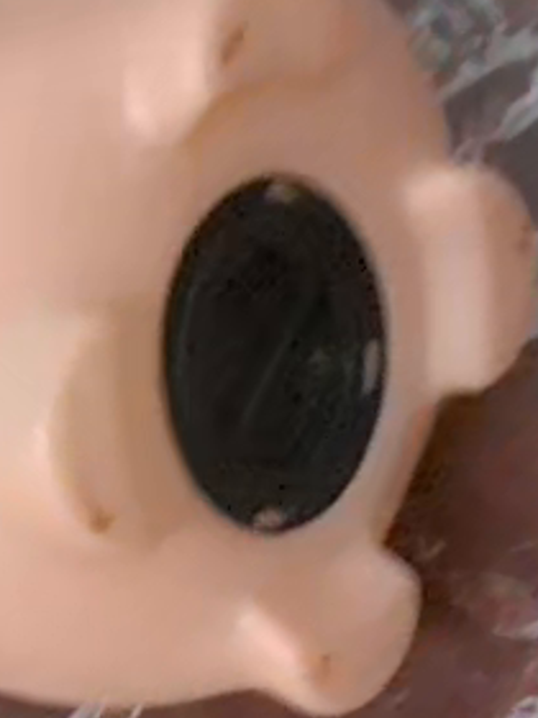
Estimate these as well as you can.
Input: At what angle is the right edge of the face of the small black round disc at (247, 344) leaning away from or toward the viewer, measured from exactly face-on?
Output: away from the viewer by 41 deg
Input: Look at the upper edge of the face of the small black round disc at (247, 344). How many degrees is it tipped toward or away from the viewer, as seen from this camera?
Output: toward the viewer by 1 deg
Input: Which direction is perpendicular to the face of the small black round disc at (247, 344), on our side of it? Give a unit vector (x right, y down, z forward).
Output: [0.67, 0.02, -0.74]
